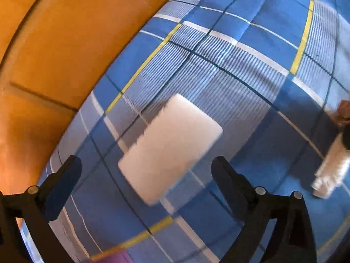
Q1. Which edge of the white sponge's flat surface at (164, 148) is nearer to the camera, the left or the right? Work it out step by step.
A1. Normal (right, down, forward): (-0.35, -0.15, -0.92)
Result: right

